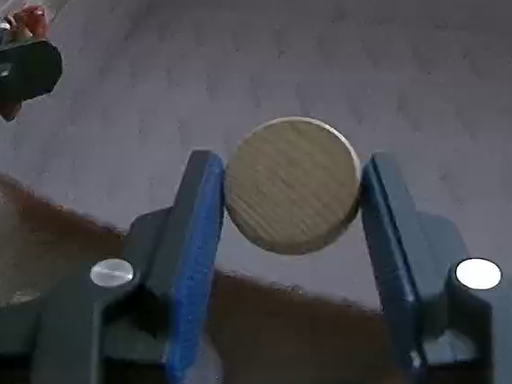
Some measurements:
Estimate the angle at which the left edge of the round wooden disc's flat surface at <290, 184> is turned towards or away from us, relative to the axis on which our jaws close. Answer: 8° away
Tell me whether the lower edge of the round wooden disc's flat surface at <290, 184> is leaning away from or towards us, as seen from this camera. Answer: towards
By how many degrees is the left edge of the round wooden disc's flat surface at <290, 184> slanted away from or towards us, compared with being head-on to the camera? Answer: 7° away
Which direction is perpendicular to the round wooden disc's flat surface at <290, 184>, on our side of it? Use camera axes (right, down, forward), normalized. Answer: (-0.18, -0.26, -0.95)
